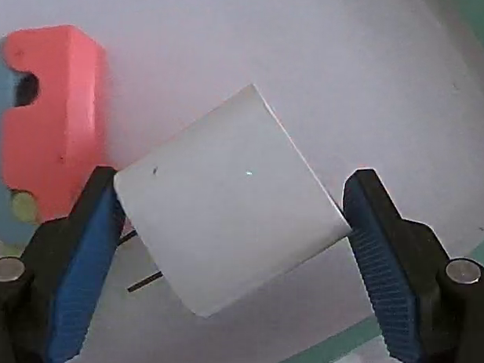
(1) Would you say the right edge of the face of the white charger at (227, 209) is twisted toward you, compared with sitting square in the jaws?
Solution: Yes
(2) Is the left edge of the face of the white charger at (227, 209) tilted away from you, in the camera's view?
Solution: Yes
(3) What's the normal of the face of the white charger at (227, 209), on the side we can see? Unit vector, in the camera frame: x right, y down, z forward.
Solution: [-0.13, 0.06, -0.99]
